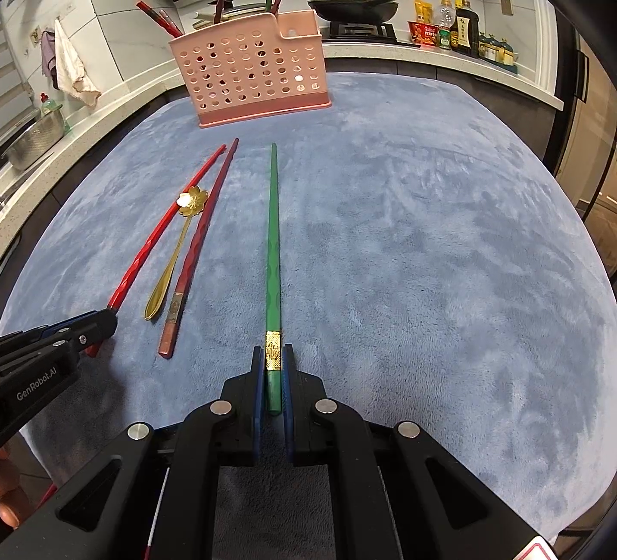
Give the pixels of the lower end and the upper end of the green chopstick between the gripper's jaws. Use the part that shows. (272, 414) and (274, 143)
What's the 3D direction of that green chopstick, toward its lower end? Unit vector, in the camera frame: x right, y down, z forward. [0.07, 0.81, -0.58]
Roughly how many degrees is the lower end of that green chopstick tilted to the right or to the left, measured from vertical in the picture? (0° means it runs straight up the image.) 0 deg
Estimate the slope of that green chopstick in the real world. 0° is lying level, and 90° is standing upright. 1 deg
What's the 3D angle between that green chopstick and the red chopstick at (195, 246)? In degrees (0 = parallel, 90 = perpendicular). 5 deg
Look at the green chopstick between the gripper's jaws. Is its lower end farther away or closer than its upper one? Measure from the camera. closer
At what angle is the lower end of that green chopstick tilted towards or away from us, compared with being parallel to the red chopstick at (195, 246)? 2 deg towards
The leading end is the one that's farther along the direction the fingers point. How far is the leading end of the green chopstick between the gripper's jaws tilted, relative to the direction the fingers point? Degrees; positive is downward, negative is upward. -41
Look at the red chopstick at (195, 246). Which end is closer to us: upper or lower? lower
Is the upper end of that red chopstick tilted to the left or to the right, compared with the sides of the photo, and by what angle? 19 deg right
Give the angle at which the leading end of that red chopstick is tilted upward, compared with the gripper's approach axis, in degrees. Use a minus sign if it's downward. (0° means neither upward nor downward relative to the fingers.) 43
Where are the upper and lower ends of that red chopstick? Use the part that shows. (238, 138) and (164, 358)
